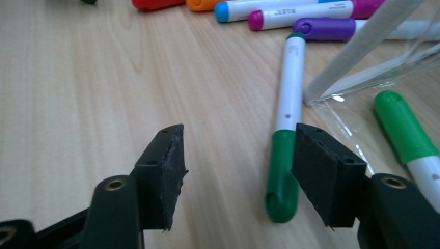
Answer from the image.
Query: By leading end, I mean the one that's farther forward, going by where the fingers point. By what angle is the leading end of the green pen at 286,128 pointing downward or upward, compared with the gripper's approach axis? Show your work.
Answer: Ends: upper 296,33; lower 276,222
Axis, lower to upper (right, down, forward): x=0.23, y=-0.85, z=0.48
Fingers: x=-0.01, y=-0.31, z=0.95
Result: Upward by 43 degrees
